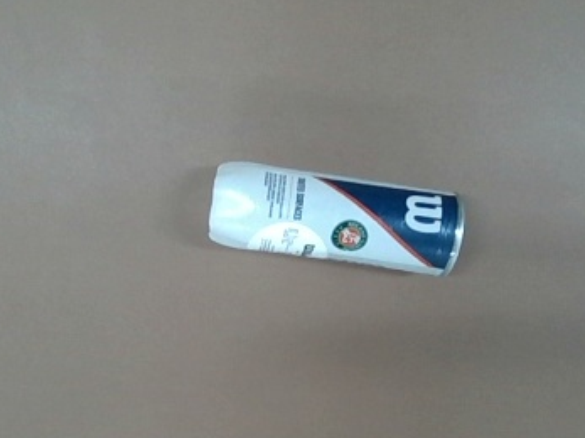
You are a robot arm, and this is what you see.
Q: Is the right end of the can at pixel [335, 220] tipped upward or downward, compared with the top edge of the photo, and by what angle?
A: 9 deg down
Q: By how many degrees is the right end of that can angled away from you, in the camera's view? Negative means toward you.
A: 5
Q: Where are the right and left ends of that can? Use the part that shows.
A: [462, 240] and [211, 200]
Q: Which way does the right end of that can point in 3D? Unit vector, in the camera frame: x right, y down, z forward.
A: (0.99, 0.16, 0.01)
